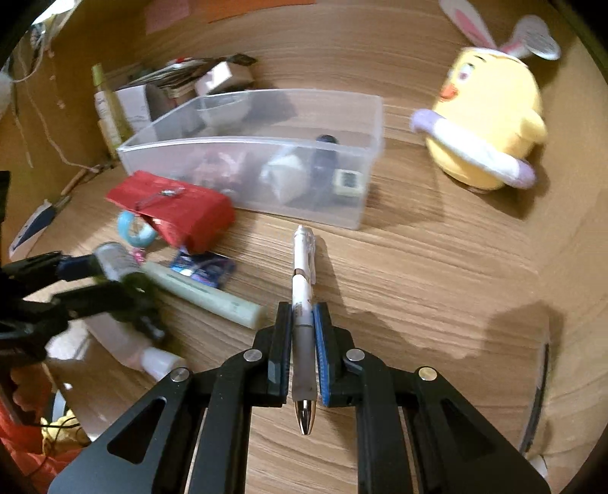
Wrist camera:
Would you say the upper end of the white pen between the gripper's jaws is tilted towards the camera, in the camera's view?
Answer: No.
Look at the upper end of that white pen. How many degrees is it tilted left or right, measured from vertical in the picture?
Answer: 0°.
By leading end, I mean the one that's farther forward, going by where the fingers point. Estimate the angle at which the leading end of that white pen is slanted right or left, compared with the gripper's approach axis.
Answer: 0°.
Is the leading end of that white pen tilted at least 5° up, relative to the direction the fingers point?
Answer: Yes.
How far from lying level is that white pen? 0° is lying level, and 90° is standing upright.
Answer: 10°.
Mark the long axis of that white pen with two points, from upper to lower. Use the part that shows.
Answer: (302, 225) and (304, 434)
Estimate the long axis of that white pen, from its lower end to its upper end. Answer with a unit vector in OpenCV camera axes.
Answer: [-0.01, -0.65, 0.76]
